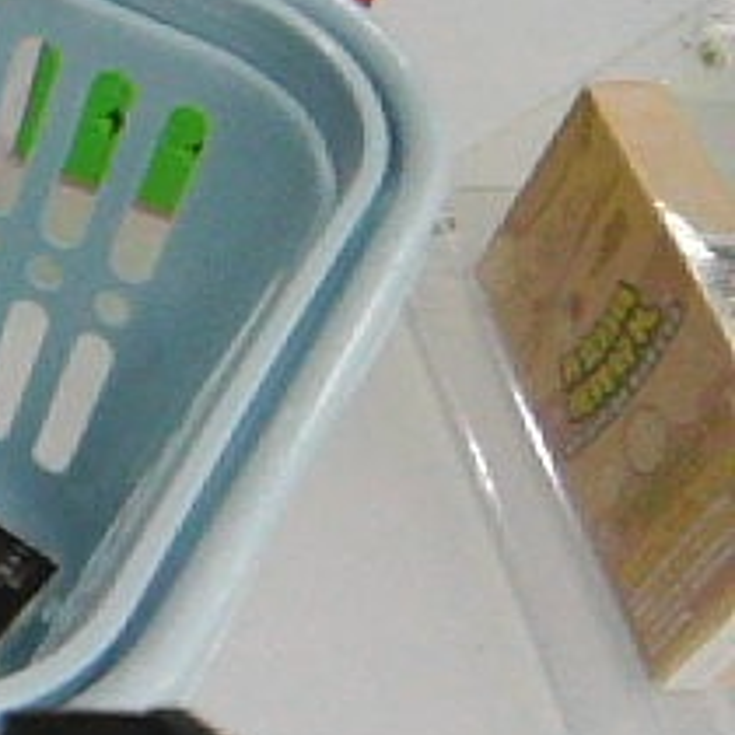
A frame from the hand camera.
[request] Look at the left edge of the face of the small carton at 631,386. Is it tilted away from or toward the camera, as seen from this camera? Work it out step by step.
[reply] Normal (right, down, forward): [-0.89, -0.03, -0.45]
Result: Away from the camera
